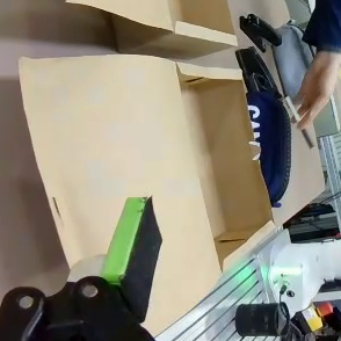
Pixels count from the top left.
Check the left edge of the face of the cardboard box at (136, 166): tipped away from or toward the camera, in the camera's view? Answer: Toward.
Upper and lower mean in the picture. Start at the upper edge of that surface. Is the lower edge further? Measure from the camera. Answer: No.
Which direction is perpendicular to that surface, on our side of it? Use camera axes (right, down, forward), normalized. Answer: x=0.79, y=-0.16, z=-0.60
